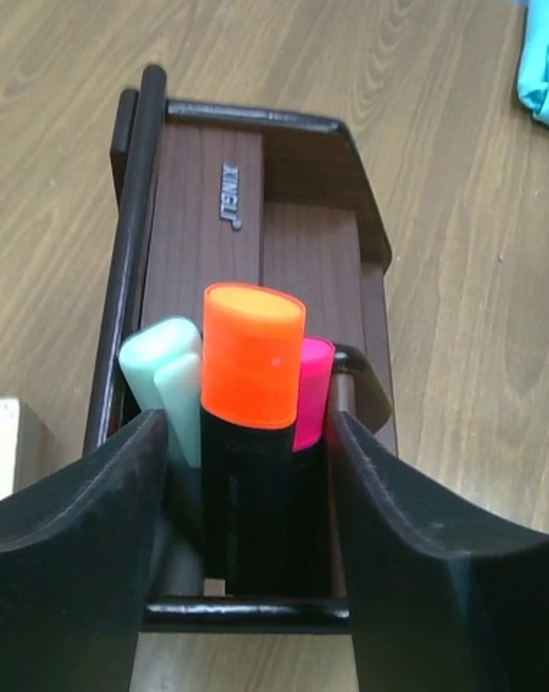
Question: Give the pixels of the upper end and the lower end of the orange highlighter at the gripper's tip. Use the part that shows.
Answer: x=253, y=283 and x=245, y=594

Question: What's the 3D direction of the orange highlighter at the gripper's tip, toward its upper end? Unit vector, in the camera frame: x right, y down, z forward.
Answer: [0.04, -0.91, -0.42]

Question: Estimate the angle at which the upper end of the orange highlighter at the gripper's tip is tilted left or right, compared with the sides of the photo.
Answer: 1 deg right.

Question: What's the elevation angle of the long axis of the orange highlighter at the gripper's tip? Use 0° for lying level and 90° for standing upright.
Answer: 51 deg.

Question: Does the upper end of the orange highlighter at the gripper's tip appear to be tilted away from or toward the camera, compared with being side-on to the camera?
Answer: Toward.

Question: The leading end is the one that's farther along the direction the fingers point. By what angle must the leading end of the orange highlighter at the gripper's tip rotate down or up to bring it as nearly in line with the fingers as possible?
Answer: Turn it 66 deg down.

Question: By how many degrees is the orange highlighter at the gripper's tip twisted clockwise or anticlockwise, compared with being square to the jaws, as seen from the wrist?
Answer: 3 deg clockwise.

